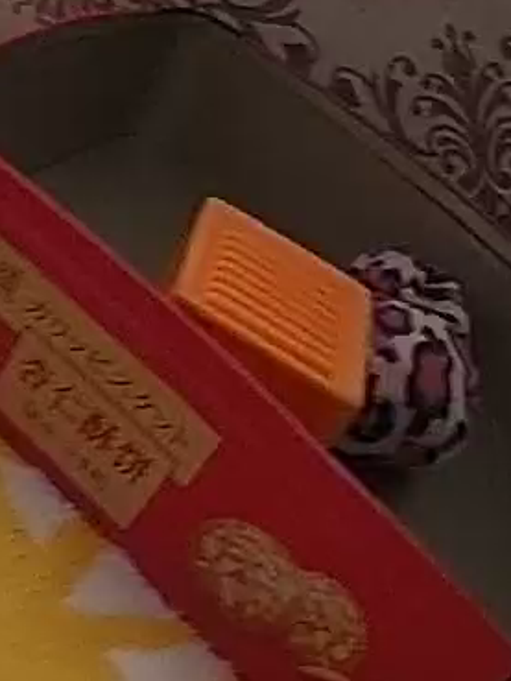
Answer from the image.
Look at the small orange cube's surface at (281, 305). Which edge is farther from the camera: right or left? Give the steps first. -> Normal (right, down, forward): [0.50, -0.71, -0.51]
Result: The right edge
